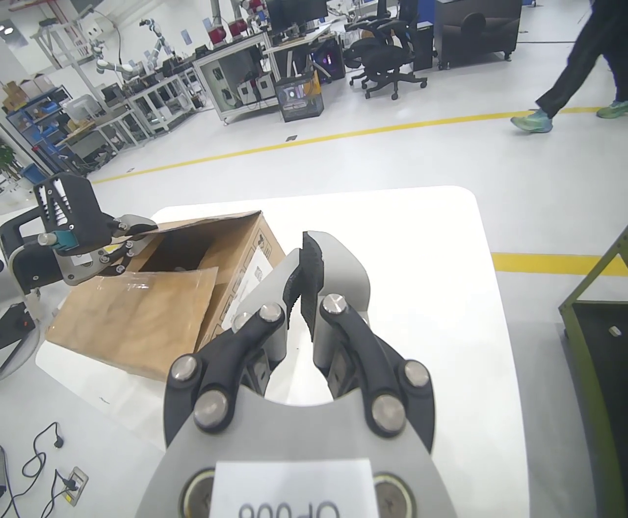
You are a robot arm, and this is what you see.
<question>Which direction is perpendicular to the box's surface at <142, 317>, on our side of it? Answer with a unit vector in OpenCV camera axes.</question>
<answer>x=-0.30, y=-0.48, z=-0.82</answer>
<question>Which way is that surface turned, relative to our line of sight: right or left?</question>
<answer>left</answer>
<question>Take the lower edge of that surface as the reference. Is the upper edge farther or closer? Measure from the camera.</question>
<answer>farther</answer>
